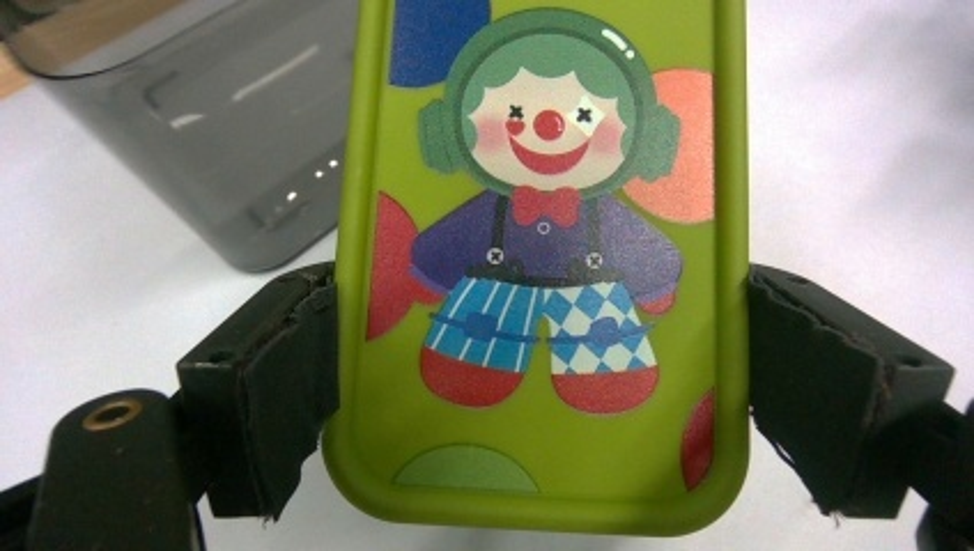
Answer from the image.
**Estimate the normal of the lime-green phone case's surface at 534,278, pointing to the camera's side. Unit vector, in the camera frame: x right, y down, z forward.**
[-0.07, -0.10, -0.99]

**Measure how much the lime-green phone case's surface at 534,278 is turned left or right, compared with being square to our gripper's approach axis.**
5 degrees left.

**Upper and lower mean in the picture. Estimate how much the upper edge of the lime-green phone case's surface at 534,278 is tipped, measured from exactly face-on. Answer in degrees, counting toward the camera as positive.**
-5

